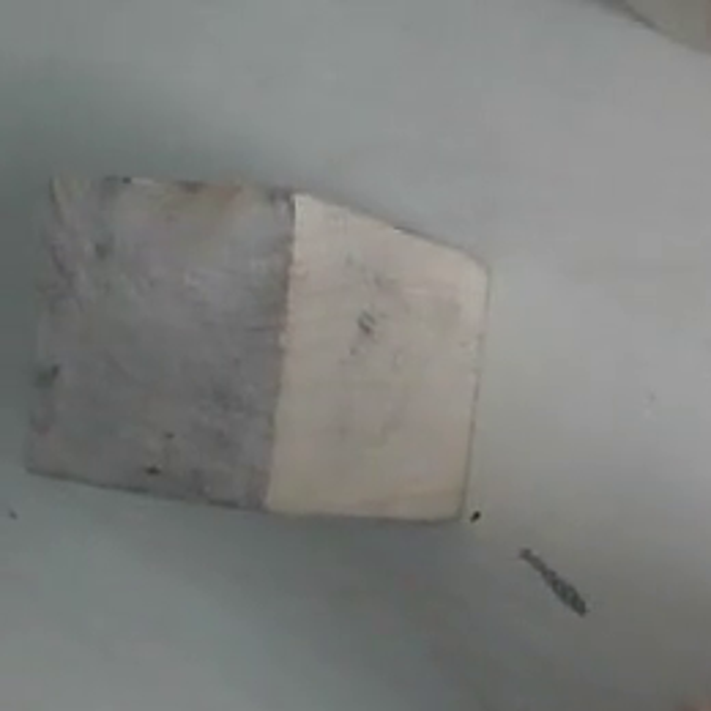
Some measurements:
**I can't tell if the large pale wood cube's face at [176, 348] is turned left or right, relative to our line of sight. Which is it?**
Left

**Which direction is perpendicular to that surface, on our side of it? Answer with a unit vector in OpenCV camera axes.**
(-0.62, -0.12, -0.78)

